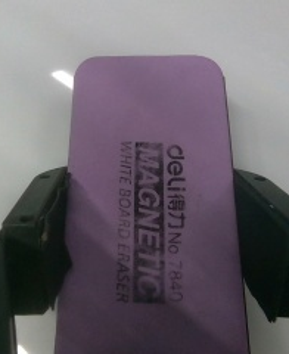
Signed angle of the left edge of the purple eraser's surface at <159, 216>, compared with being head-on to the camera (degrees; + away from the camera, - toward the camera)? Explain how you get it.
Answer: Normal (right, down, forward): x=0.04, y=-0.25, z=-0.97
Result: -5
